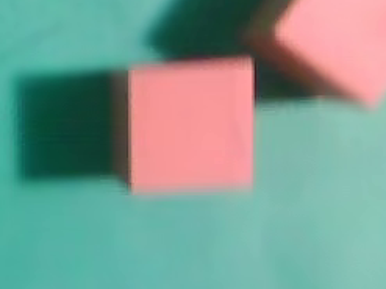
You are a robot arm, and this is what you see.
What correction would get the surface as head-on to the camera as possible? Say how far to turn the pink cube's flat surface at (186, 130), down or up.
turn it up by 3°
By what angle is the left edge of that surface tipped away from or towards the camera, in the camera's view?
towards by 12°
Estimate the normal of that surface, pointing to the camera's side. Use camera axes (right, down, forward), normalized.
[0.22, 0.07, -0.97]
